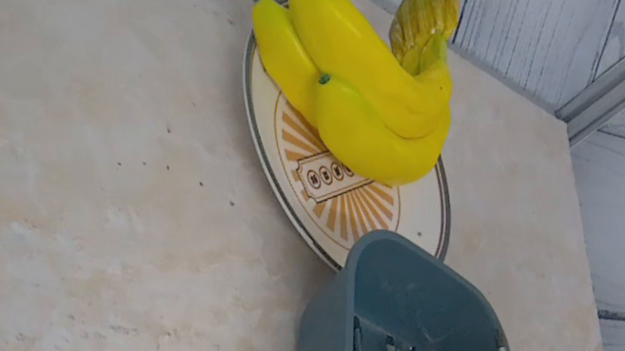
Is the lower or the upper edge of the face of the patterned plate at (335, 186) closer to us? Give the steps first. Normal (right, down, forward): x=0.66, y=-0.46, z=-0.59
Result: the lower edge
